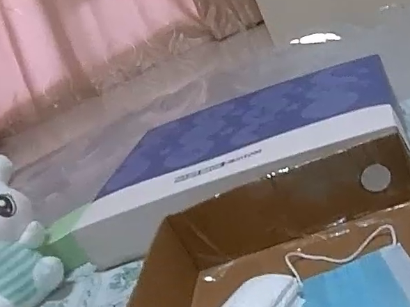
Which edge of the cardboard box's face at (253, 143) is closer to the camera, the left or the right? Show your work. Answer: Normal (right, down, forward): [-0.43, -0.85, -0.30]
Result: right
